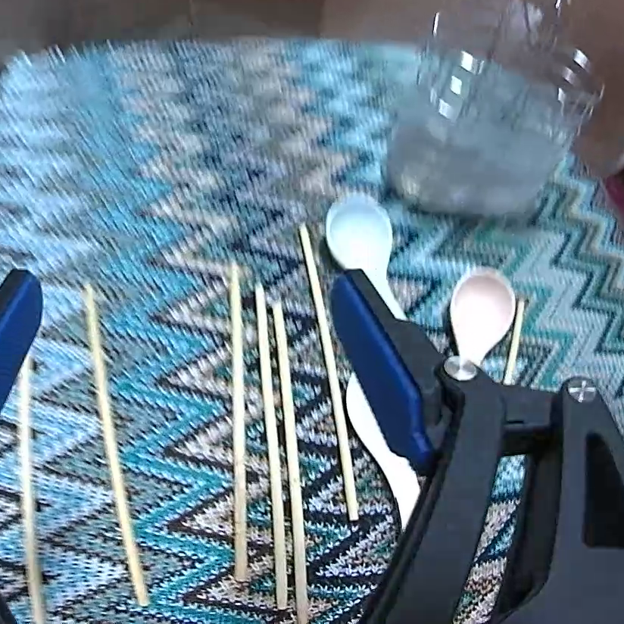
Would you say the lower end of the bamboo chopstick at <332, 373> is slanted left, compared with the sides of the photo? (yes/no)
No
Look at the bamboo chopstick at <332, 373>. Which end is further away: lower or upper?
Upper
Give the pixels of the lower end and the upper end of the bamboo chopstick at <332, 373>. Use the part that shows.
<354, 521> and <301, 224>
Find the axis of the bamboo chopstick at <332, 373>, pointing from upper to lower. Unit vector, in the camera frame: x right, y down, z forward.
x=0.18, y=0.90, z=-0.40
